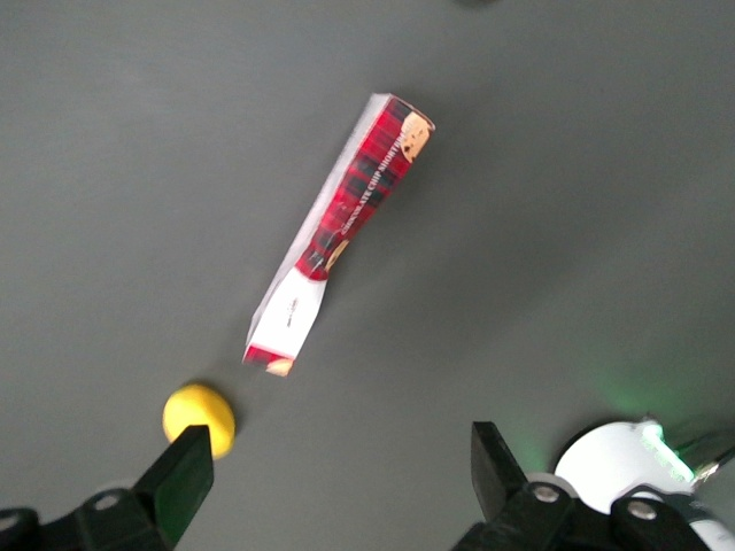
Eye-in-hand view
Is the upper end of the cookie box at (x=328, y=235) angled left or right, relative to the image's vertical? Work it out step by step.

Ends: upper (x=404, y=100); lower (x=254, y=366)
Result: right

